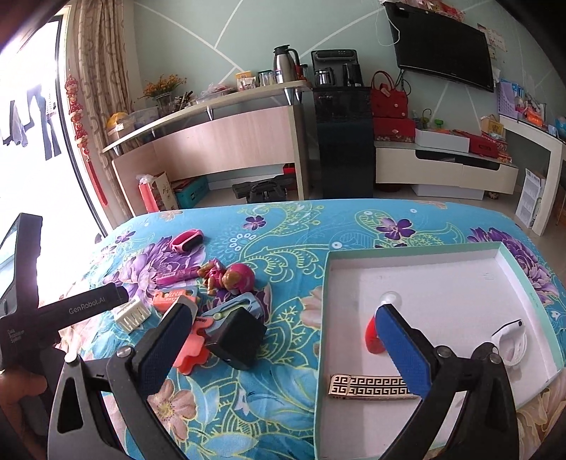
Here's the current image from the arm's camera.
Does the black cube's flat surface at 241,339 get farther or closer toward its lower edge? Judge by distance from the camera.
closer
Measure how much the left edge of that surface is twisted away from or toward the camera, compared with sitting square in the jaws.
40° toward the camera
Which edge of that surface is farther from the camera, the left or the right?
the right edge
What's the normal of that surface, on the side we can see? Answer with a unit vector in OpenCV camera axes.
[0.65, -0.51, -0.57]
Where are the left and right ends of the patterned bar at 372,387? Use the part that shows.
328,384 and 416,387
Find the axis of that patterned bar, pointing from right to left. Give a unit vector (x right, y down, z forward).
[-0.95, -0.02, 0.30]
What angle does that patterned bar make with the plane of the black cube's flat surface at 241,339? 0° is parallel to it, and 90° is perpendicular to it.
51°
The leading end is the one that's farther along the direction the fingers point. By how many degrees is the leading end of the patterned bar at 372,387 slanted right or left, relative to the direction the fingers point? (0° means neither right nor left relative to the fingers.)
72° left
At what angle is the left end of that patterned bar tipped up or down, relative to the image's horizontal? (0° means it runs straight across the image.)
1° up
